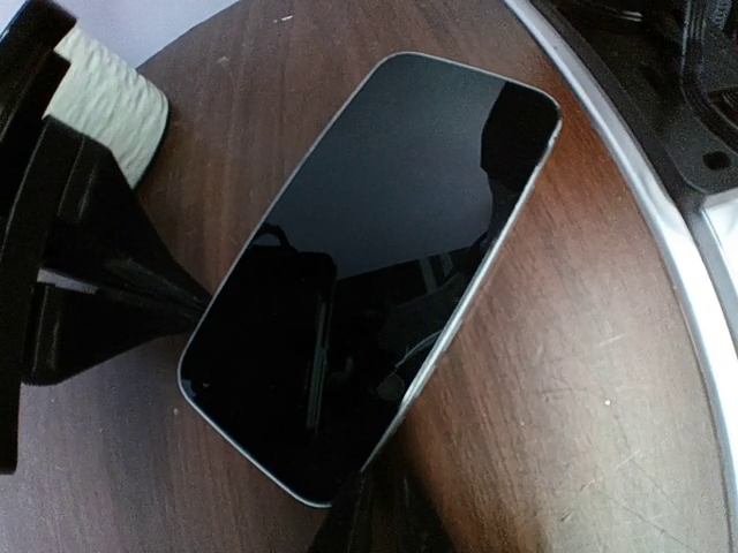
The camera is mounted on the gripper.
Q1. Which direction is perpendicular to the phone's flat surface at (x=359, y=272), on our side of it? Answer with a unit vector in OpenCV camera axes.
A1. [-0.33, -0.31, -0.89]

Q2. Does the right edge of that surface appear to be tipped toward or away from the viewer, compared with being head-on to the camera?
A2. Toward the viewer

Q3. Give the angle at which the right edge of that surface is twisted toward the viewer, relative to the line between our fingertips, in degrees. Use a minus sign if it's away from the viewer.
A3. 17

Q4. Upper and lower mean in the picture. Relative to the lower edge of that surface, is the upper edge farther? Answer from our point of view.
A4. Yes

